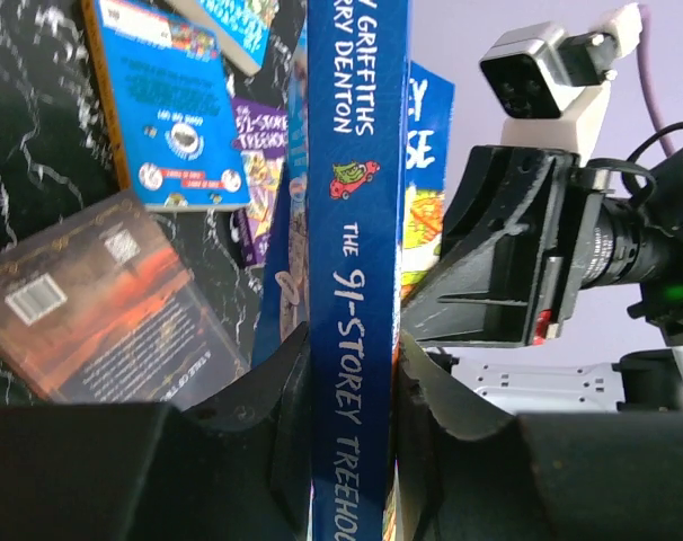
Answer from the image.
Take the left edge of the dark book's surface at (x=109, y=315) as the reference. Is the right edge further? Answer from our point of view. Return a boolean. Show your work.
Normal (right, down, forward): x=0.79, y=-0.14, z=-0.60
Result: true
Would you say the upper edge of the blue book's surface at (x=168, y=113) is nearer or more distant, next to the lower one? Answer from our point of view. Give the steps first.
Normal (right, down, forward): x=0.77, y=-0.16, z=-0.62
Result: more distant
